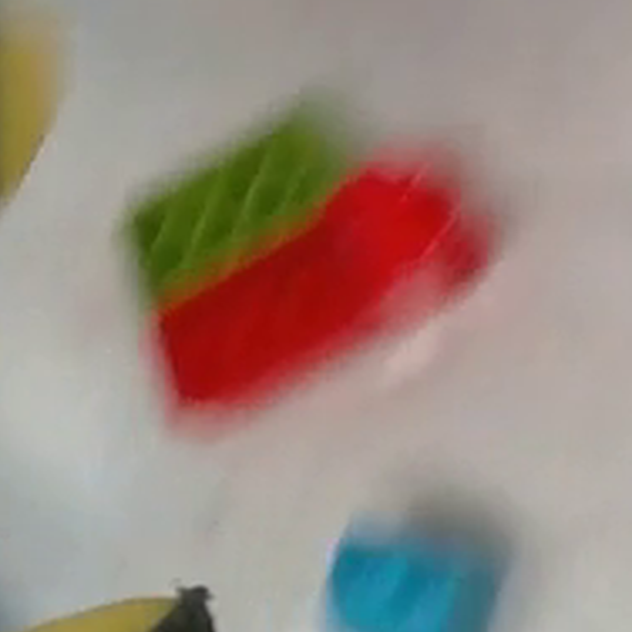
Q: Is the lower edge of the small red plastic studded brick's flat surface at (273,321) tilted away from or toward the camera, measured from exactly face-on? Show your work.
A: Normal (right, down, forward): [-0.51, -0.16, -0.85]
Result: Toward.
